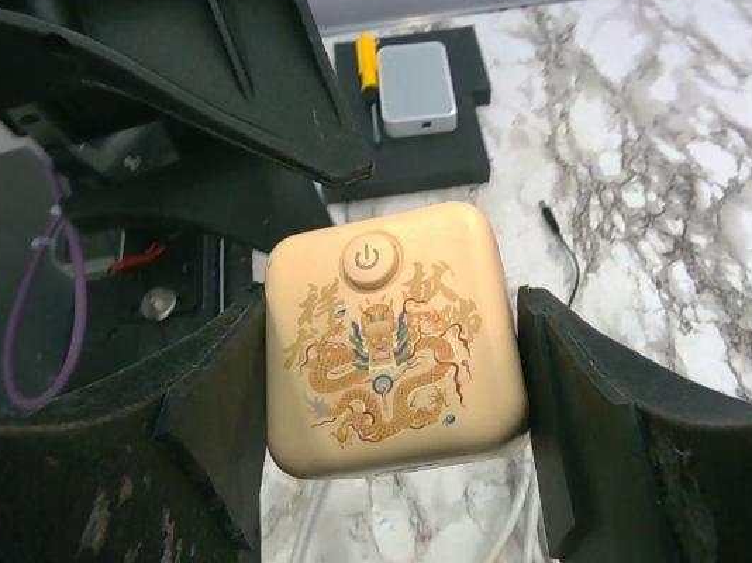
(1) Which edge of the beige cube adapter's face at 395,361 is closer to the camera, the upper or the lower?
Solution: The lower edge.
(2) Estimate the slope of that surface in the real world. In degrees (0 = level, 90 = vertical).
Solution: 12 degrees.
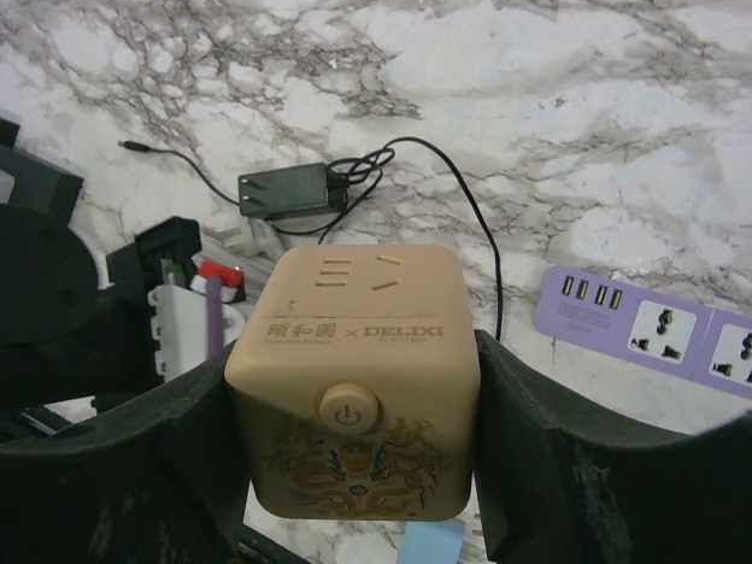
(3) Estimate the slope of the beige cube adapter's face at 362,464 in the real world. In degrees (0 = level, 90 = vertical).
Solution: 31 degrees.
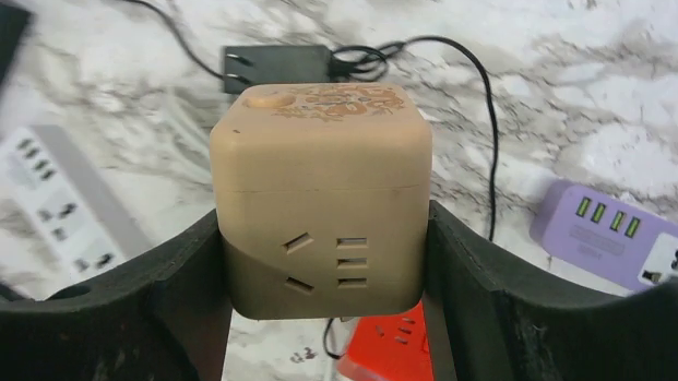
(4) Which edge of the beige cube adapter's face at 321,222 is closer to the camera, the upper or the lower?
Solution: The upper edge.
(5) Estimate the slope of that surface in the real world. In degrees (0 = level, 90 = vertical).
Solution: 23 degrees.
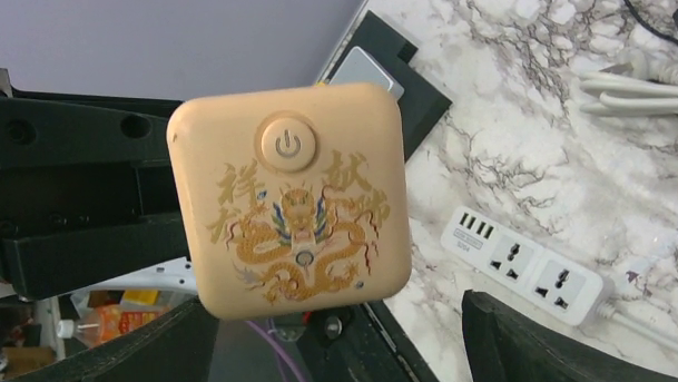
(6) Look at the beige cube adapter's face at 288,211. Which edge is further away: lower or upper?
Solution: The lower edge.
